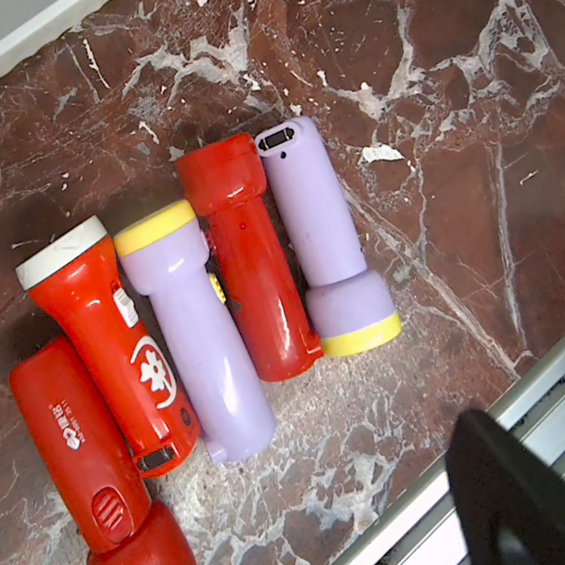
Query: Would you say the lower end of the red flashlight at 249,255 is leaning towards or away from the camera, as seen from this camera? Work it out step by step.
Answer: Ends: lower 287,379; upper 215,142
Axis, upper to lower (right, down, forward): (0.29, 0.93, 0.22)
Result: Away.
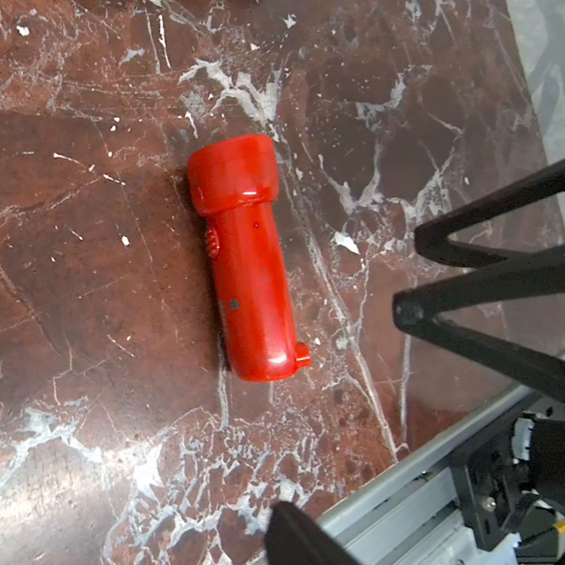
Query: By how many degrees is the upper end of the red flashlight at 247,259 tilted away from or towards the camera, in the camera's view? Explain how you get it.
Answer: Ends: upper 228,139; lower 265,381
Axis, lower to upper (right, down, forward): (-0.14, -0.98, -0.13)
Result: Towards by 4 degrees.
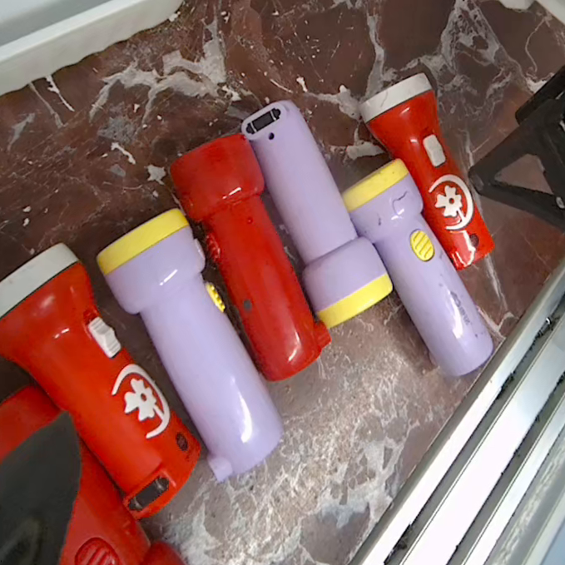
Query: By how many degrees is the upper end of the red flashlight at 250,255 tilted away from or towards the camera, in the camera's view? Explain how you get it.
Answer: Ends: upper 201,146; lower 301,369
Axis, lower to upper (right, down, forward): (-0.45, -0.89, -0.12)
Result: Towards by 4 degrees.
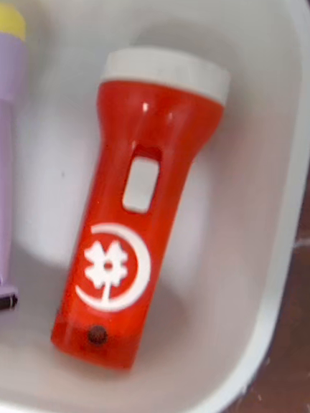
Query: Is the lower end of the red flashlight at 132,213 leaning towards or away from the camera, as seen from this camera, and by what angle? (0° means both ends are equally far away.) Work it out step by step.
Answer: Ends: lower 92,363; upper 176,51
Axis, upper to lower (right, down, forward): (-0.26, 0.96, 0.06)
Result: Away by 5 degrees.
